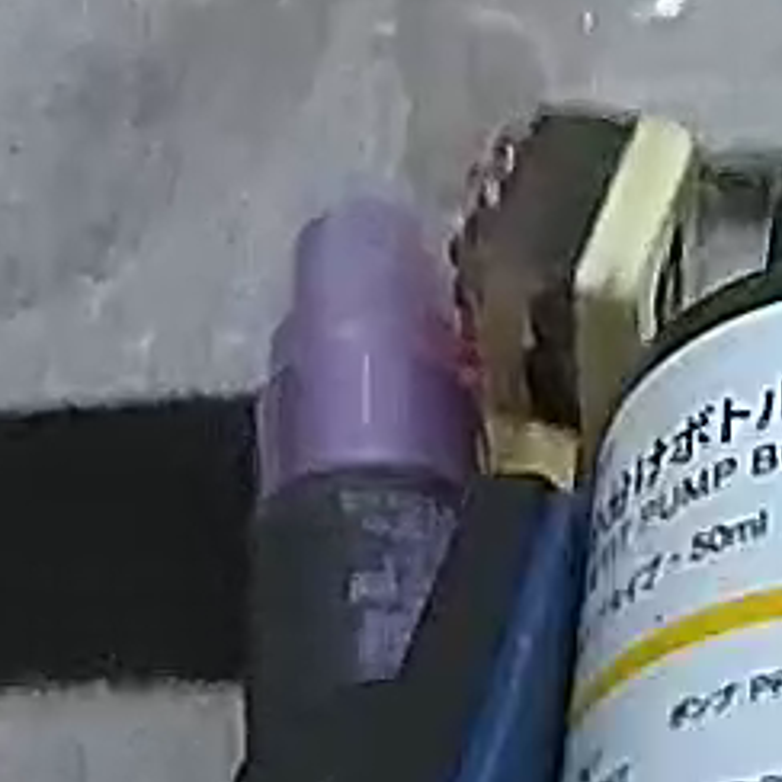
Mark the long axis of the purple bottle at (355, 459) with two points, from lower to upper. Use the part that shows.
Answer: (327, 724) and (390, 194)
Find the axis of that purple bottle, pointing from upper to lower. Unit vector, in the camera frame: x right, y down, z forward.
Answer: [-0.08, 0.67, -0.74]
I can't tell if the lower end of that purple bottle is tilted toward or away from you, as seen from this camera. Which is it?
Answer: Toward me.
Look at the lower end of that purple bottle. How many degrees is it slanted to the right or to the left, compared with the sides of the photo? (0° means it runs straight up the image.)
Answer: To the left by 7°.
